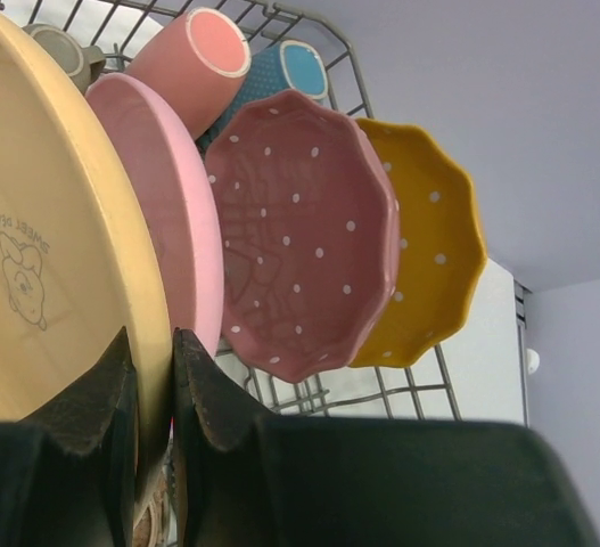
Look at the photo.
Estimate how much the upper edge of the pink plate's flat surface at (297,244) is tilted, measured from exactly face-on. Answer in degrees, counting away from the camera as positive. -4
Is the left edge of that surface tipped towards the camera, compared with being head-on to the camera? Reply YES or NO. NO
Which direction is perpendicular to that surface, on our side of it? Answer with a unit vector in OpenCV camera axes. (-0.72, 0.08, -0.69)
